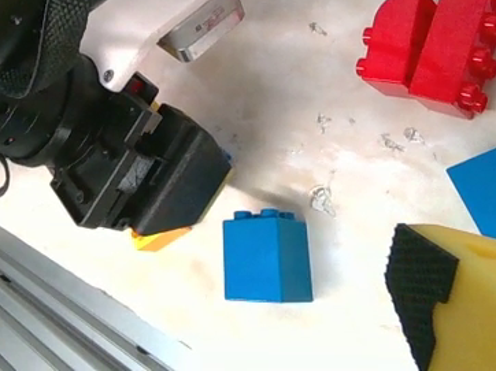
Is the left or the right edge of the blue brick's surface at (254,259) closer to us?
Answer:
right
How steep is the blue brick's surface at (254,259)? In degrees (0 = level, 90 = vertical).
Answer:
1 deg
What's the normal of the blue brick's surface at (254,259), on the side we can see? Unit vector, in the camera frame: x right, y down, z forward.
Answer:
(-0.52, -0.11, -0.85)
